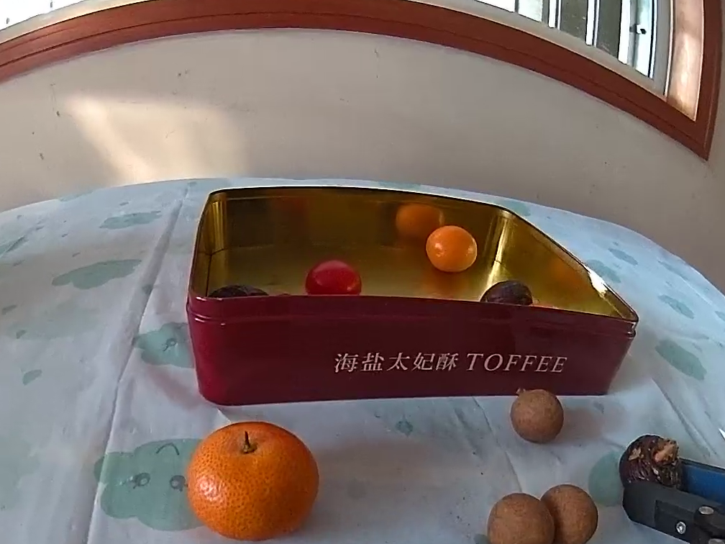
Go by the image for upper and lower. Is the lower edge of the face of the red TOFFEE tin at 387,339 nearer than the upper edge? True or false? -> False.
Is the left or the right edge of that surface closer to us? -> Left.
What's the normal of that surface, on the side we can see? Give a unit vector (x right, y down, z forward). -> [0.23, 0.39, -0.89]
